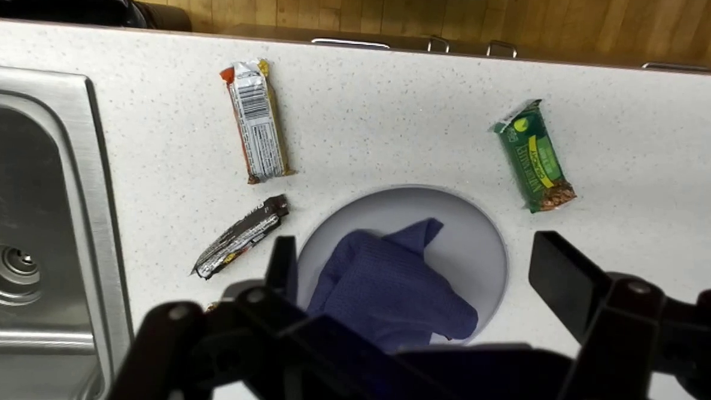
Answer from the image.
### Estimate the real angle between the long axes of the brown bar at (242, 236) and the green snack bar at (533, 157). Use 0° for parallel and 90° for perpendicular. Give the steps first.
Ends: left (194, 276); right (288, 198)
Axis, right to left (right, down, forward): (-0.77, 0.61, 0.16)
Other ends: upper (515, 106); lower (551, 209)
Other axis, lower to upper: (-0.45, -0.78, -0.43)
Result: 79 degrees.

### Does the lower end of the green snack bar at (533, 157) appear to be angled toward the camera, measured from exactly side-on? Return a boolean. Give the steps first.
Ends: lower (551, 209); upper (515, 106)
Axis, upper to lower (right, down, forward): (0.45, 0.78, 0.43)
Result: False

